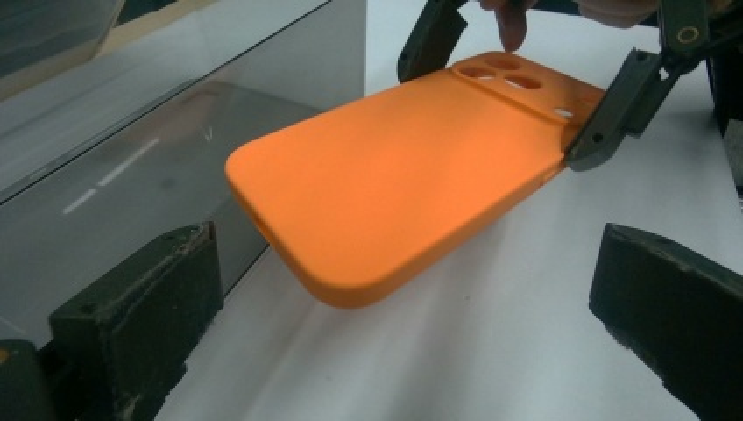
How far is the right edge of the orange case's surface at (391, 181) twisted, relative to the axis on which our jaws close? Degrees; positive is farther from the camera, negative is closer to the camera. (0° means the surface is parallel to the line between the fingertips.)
0
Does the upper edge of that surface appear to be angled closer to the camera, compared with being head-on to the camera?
no
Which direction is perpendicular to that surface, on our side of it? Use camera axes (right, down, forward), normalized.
(0.00, -0.70, -0.72)
